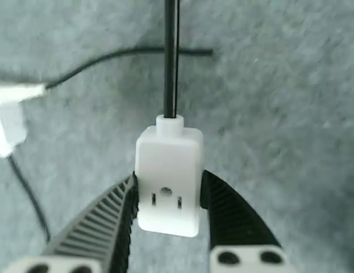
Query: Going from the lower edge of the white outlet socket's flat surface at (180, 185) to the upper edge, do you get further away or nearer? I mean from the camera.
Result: nearer
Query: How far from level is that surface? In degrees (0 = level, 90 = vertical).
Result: 6°
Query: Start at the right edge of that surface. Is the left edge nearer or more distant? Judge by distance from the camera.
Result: more distant
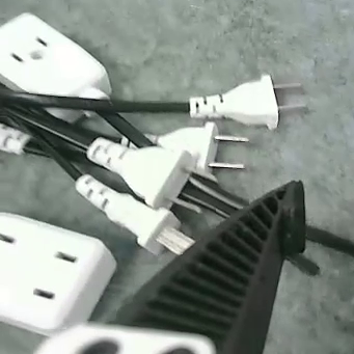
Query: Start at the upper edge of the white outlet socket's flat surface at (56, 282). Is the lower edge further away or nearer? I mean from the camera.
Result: nearer
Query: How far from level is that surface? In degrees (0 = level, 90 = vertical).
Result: 3°
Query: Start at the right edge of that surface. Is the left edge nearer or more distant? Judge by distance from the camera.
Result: more distant
